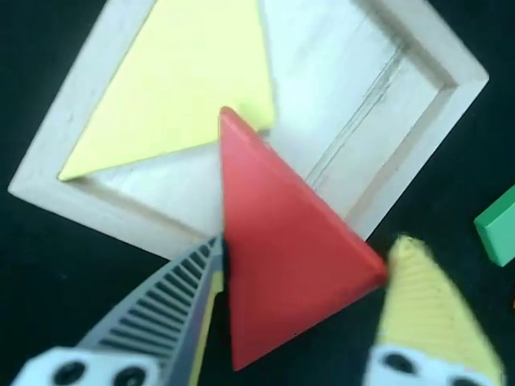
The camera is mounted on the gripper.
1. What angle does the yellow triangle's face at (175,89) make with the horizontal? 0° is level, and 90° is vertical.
0°
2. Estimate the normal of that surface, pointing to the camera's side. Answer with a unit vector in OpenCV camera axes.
[0.32, 0.33, -0.89]
